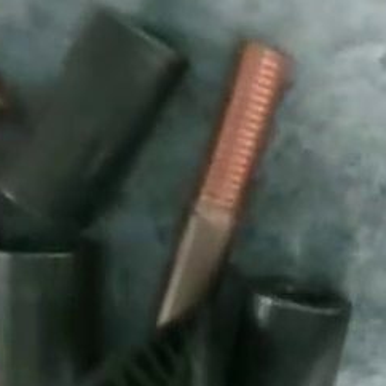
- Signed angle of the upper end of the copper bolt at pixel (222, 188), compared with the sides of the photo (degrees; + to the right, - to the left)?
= 20
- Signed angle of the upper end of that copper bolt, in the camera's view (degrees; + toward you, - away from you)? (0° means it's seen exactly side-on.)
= 5
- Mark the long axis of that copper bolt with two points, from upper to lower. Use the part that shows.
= (272, 48) and (172, 329)
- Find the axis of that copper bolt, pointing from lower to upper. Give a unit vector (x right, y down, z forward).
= [0.33, -0.94, -0.10]
